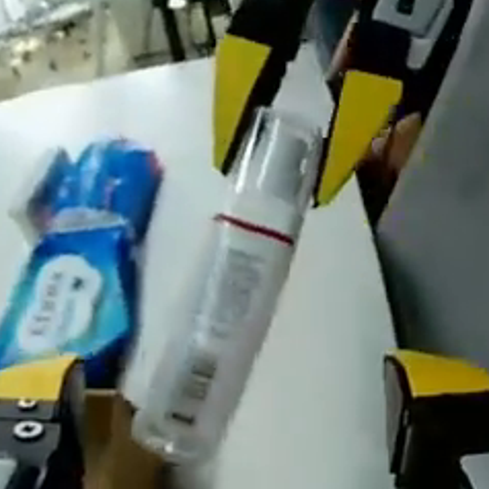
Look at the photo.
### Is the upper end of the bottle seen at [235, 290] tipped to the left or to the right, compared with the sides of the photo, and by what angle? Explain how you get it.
Ends: upper [297, 117]; lower [169, 460]
Result: to the right by 20 deg

